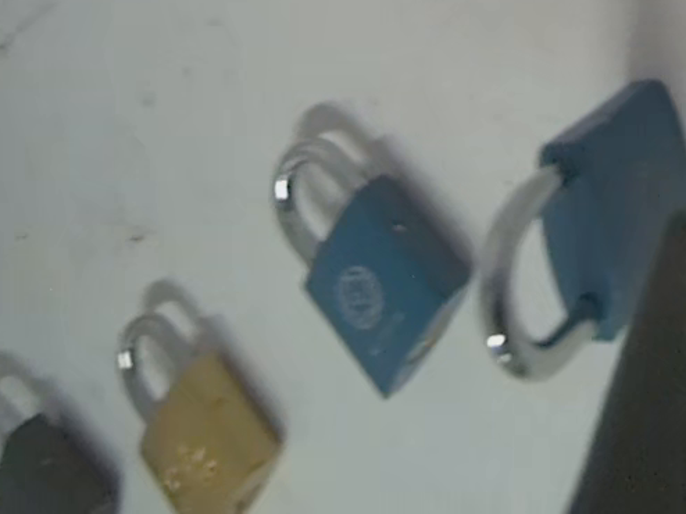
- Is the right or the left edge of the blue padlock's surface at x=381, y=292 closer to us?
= Right
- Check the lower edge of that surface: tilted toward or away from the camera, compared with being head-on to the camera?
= Away
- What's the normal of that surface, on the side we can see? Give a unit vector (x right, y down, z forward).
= (-0.68, 0.37, -0.63)
